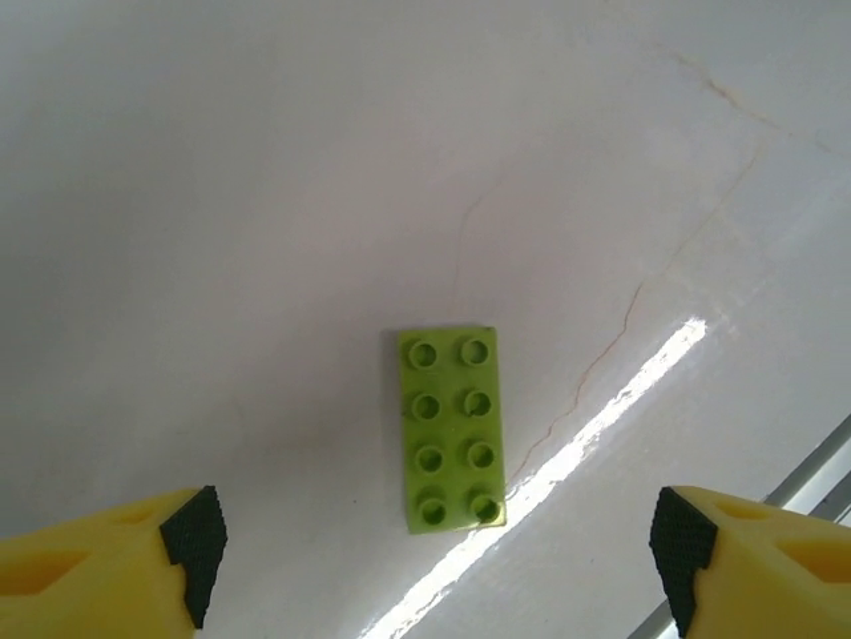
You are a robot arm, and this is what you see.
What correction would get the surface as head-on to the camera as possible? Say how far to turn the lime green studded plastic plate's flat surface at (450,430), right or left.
Turn it 7° left.

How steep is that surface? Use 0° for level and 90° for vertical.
1°.

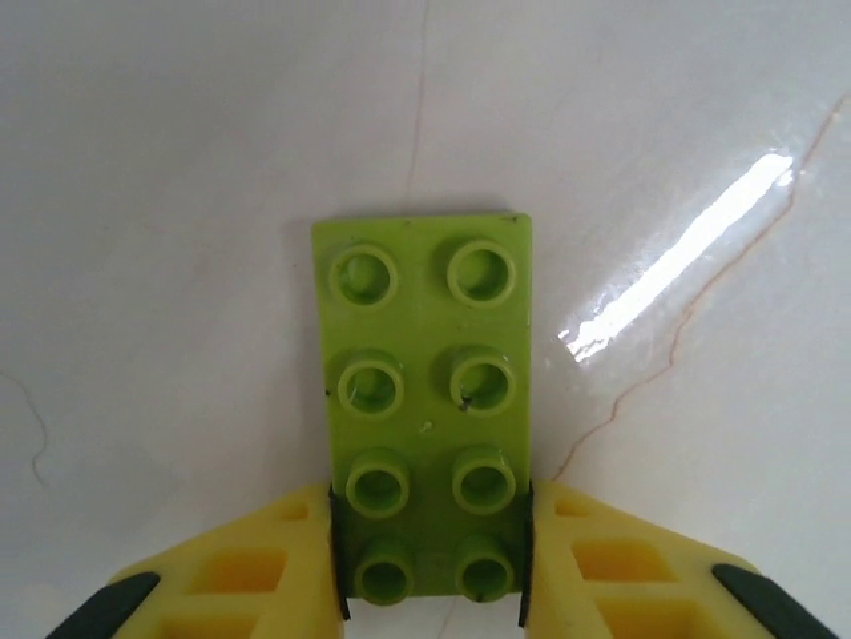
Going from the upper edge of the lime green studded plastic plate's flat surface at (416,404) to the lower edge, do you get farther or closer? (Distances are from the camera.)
Farther.

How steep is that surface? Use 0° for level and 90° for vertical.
2°.

